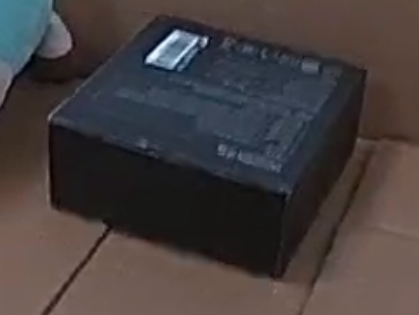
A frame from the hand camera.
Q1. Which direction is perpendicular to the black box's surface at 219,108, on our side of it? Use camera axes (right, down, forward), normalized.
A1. [0.06, -0.81, -0.58]

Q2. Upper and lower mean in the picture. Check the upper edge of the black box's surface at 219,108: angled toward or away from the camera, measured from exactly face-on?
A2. Away.

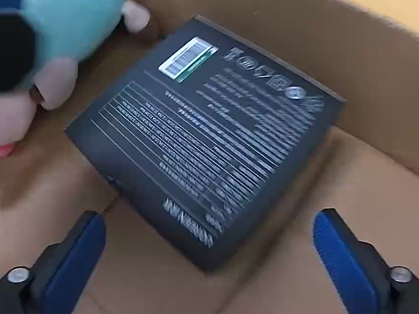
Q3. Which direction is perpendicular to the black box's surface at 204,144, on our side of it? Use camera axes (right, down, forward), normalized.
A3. [-0.08, -0.38, -0.92]

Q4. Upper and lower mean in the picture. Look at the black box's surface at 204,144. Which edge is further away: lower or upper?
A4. Upper.

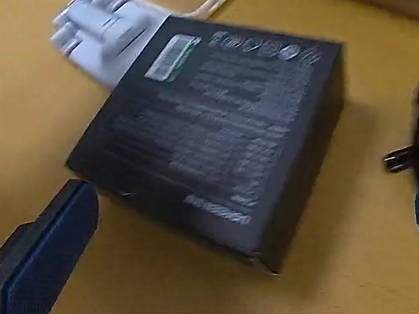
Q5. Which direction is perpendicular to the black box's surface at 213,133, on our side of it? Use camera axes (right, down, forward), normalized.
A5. [-0.31, -0.45, -0.84]

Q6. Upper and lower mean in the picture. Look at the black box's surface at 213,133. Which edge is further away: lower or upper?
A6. Upper.

